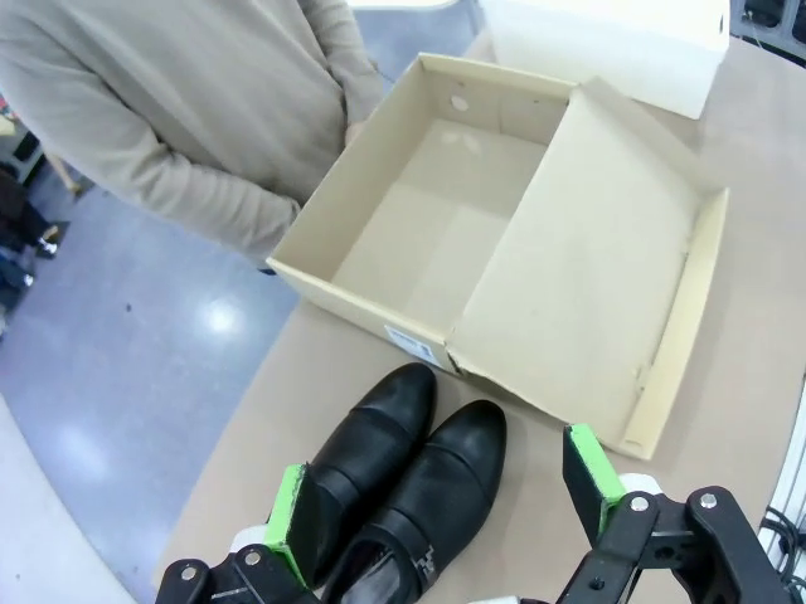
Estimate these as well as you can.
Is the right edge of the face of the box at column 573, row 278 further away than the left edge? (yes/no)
Yes
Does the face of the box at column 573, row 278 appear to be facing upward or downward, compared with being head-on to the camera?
Up
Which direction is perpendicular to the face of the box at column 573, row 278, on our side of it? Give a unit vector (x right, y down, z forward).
x=0.26, y=-0.11, z=-0.96
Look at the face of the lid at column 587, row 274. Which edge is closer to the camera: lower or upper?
Lower
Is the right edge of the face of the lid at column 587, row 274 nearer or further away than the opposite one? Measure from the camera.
Further away
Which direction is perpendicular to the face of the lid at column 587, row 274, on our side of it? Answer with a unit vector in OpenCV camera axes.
x=0.26, y=-0.11, z=-0.96
